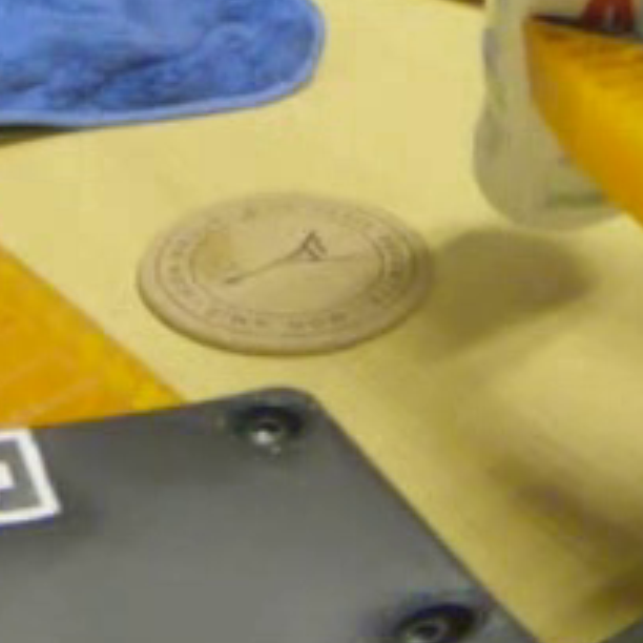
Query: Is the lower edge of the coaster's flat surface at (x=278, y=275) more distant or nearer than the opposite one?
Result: nearer
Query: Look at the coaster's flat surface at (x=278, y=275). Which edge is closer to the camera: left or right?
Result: the left edge
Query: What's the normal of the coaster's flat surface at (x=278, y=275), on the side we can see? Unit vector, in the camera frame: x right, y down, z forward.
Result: x=0.13, y=-0.75, z=-0.65
